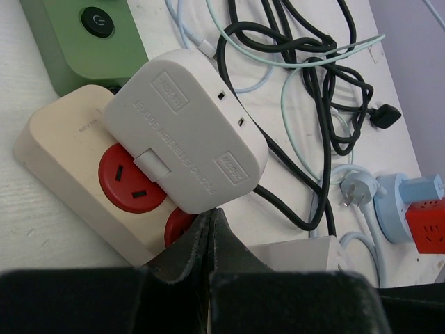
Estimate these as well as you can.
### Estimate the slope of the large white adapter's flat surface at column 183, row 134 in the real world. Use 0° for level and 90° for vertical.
67°

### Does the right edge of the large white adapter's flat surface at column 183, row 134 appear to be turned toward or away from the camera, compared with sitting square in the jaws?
toward the camera

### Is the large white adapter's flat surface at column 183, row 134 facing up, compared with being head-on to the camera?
no

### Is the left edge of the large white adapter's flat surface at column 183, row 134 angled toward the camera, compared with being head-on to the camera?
no

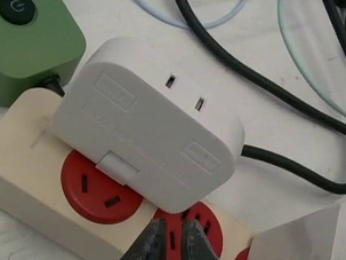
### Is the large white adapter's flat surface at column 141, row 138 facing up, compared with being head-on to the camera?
no

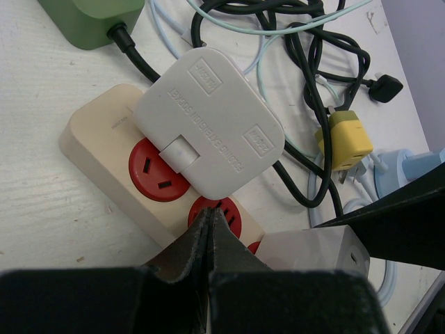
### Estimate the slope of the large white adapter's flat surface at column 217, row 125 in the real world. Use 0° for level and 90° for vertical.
55°

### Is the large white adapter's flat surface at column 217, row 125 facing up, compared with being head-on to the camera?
no

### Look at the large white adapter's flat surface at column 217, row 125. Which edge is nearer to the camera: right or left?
the right edge

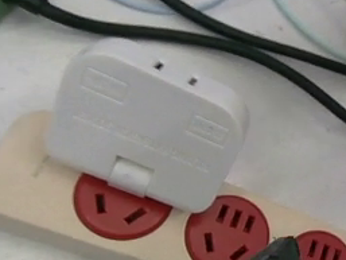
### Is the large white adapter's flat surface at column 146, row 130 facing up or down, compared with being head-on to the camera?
down

